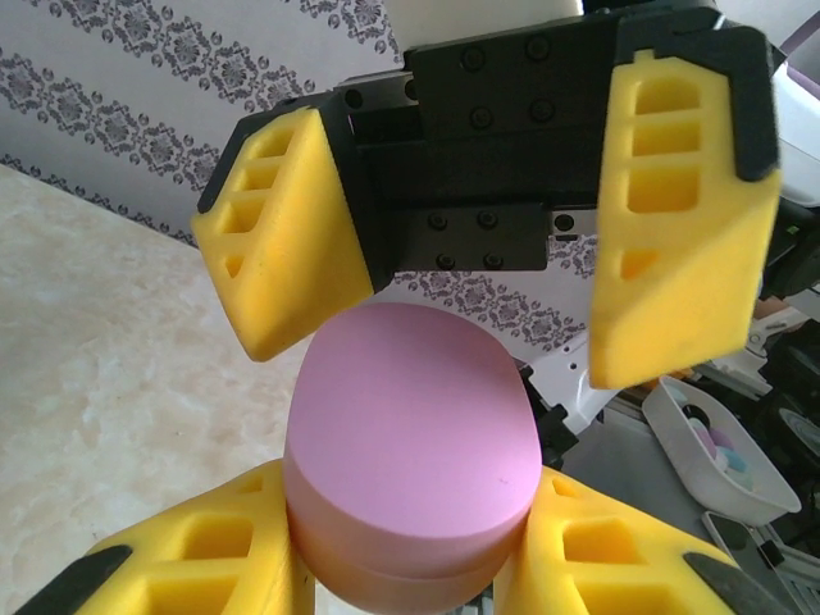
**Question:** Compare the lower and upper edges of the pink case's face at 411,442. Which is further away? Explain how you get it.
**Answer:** Normal (right, down, forward): x=0.17, y=-0.78, z=-0.60
Result: Upper.

